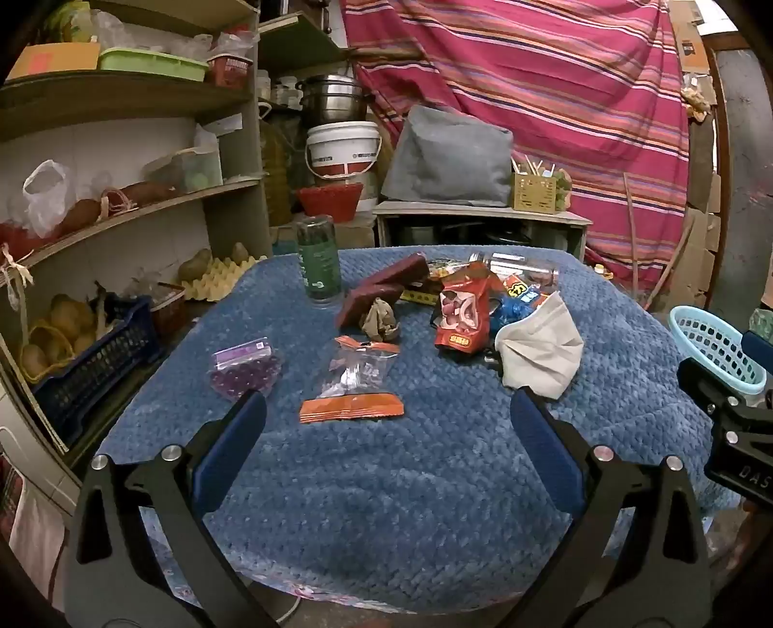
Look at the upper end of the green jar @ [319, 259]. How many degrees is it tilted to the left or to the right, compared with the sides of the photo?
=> 8° to the left
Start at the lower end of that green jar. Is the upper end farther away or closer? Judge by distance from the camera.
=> closer
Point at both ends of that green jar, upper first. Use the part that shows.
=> [313, 216] and [325, 302]
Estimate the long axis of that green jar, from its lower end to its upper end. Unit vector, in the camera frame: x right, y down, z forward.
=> [-0.05, -0.88, -0.48]
